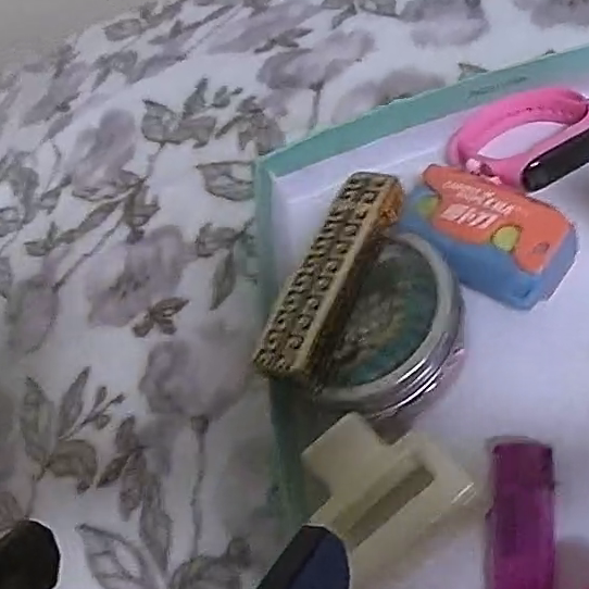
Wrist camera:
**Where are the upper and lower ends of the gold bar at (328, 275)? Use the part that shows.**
(385, 170) and (276, 382)

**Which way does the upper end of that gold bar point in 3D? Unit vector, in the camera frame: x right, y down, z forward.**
[0.44, -0.84, 0.32]

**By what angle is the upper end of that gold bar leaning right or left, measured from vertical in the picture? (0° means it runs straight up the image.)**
27° right

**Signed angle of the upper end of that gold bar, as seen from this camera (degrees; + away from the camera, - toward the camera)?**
22

